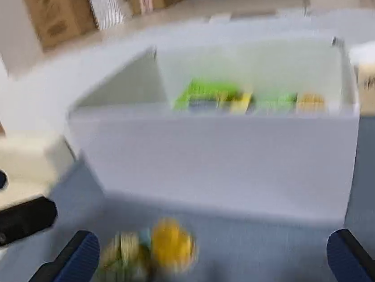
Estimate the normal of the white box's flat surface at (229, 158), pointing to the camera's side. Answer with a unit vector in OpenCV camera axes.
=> x=-0.39, y=0.61, z=-0.69
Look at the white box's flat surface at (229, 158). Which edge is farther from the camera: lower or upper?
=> lower
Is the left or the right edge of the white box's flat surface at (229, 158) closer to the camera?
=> right
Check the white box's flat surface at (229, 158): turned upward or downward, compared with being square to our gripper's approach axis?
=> down
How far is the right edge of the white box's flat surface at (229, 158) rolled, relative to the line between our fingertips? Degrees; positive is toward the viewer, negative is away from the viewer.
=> 20
